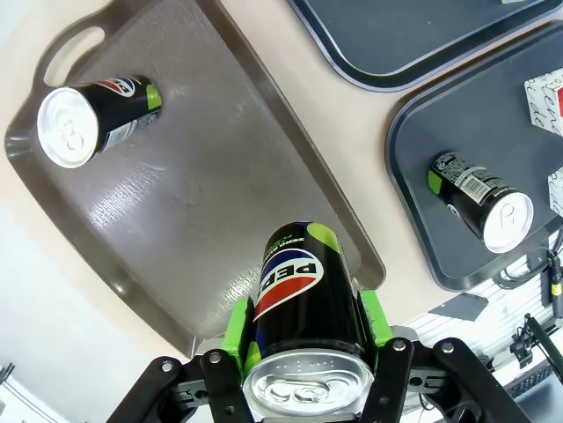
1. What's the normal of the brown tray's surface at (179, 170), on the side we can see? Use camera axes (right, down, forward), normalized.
x=0.00, y=0.45, z=-0.89
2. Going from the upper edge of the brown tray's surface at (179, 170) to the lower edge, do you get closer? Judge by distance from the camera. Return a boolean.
false
